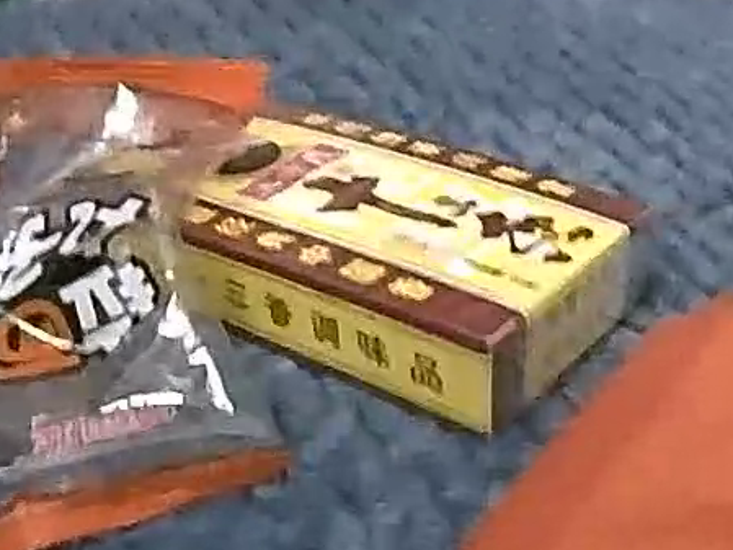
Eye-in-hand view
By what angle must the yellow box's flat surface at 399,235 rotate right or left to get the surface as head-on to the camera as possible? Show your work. Normal (right, down, forward): [-0.06, -0.84, -0.53]
Result: Turn it 4 deg right.
